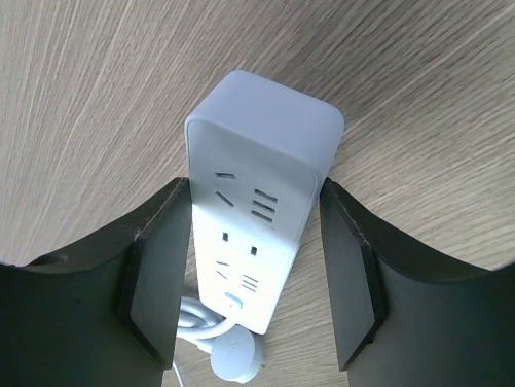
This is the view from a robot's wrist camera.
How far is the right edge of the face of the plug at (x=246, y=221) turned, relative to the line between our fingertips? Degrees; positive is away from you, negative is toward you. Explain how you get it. Normal (right, down, forward): [-0.39, 0.70, -0.60]
Line between the fingertips: [1.00, 0.01, -0.02]
Result: -22
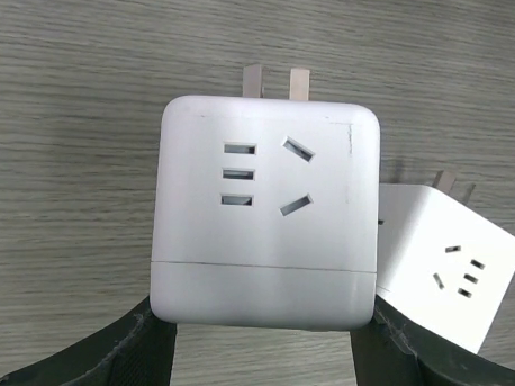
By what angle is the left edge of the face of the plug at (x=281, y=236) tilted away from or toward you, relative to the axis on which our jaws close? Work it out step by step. Normal (right, down, forward): [-0.04, -0.06, -1.00]
Line between the fingertips: [1.00, 0.00, -0.03]
Result: 0°
